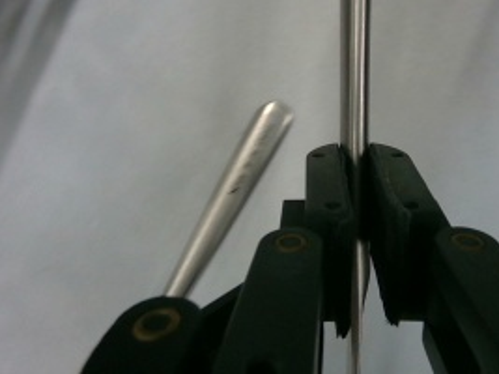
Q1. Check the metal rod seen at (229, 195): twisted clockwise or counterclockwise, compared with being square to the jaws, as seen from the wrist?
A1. Clockwise

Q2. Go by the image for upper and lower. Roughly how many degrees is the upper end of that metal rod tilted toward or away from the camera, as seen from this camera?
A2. Toward by 10°

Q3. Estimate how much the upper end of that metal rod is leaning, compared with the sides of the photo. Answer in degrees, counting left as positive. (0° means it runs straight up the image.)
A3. -29

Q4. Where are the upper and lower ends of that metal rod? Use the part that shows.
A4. (281, 103) and (172, 298)

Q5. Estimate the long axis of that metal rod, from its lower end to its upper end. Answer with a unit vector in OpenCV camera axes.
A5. [0.48, -0.87, -0.13]

